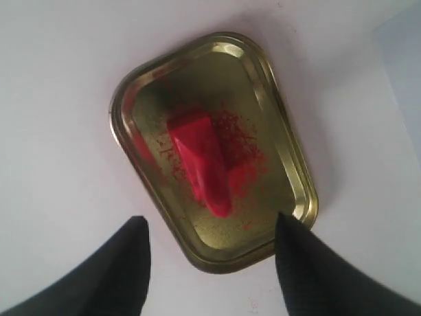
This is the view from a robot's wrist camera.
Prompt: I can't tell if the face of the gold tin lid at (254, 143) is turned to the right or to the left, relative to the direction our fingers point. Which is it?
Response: Right.

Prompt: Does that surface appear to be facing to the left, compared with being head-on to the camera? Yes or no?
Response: No.

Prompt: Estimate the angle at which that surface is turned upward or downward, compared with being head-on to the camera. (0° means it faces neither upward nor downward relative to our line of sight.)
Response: Down by 19°.

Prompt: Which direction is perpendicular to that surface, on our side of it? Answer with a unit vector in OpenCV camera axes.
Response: x=0.20, y=0.35, z=-0.91

